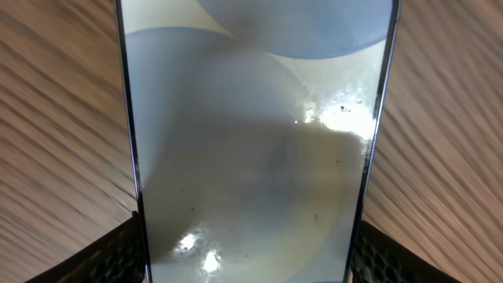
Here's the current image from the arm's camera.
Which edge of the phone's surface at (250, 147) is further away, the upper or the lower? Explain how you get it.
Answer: Normal (right, down, forward): [-0.04, 0.28, -0.96]
Result: Lower
